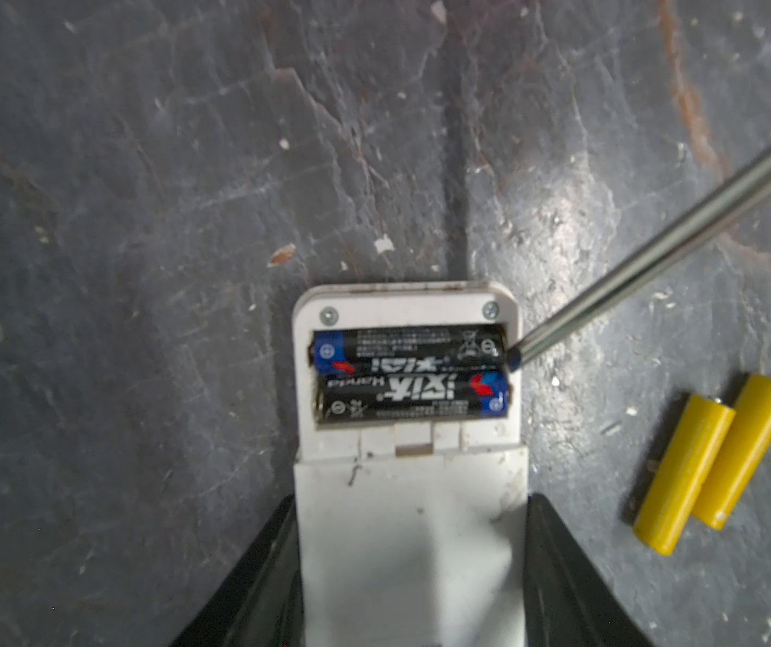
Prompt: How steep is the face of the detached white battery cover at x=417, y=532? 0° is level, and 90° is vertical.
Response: 3°

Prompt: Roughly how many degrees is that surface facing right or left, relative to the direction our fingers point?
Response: 5° right

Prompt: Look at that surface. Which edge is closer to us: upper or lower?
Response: upper

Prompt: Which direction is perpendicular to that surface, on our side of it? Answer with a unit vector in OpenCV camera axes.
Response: x=0.01, y=0.11, z=-0.99

